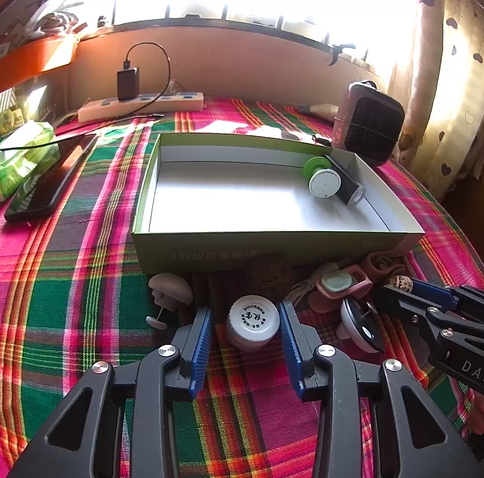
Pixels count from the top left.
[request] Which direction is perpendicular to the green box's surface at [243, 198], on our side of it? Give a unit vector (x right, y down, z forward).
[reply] [0.16, -0.66, -0.74]
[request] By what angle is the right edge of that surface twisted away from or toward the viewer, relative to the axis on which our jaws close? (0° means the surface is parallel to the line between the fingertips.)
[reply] 9 deg away
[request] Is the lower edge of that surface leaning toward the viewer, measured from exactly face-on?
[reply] yes
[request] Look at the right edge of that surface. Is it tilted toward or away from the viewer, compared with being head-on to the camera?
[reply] away
